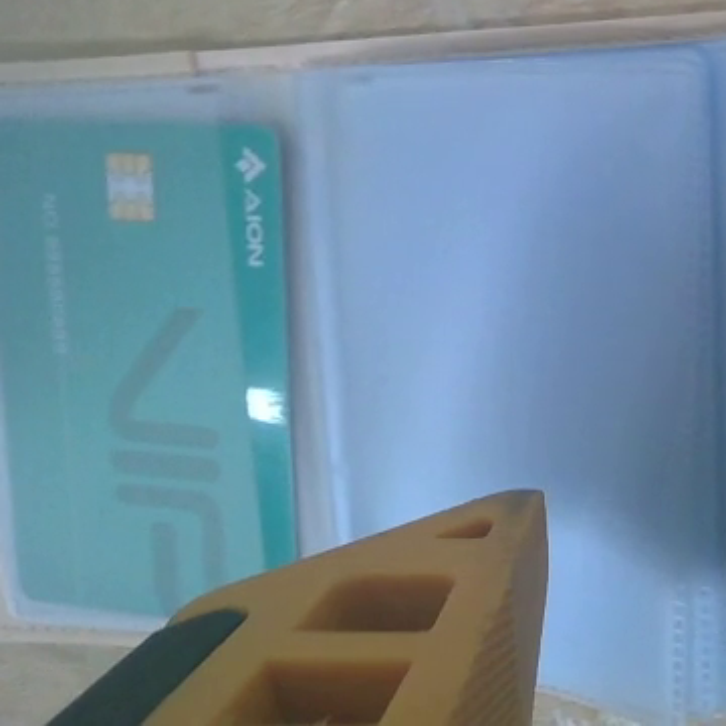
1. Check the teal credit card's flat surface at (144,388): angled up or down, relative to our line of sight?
down
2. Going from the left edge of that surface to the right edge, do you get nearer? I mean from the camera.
yes
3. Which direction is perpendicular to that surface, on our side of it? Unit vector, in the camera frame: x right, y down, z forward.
[-0.52, 0.26, -0.81]
